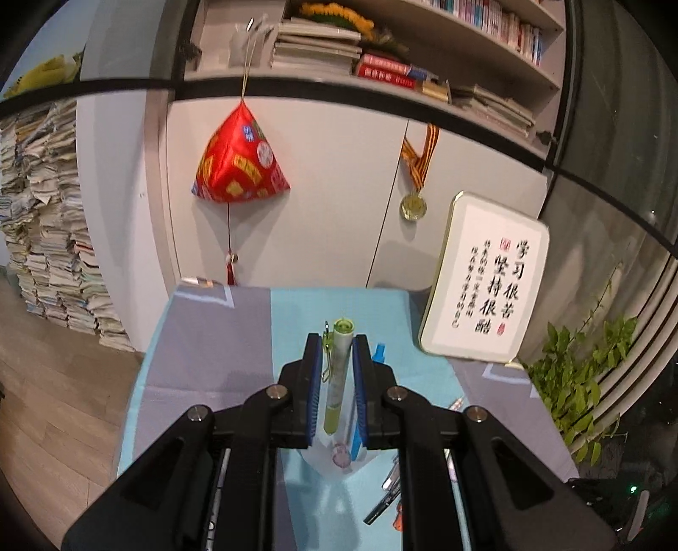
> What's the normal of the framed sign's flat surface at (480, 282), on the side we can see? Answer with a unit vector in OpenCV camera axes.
x=-0.06, y=0.15, z=-0.99
